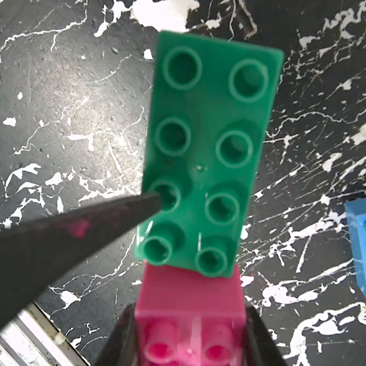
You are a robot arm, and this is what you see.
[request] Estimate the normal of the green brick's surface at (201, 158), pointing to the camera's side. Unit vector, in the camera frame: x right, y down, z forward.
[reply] x=-0.13, y=0.37, z=-0.92
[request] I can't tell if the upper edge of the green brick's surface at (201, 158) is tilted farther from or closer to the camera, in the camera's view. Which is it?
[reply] closer
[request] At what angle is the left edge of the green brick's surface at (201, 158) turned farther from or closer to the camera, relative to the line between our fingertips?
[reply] 5° farther
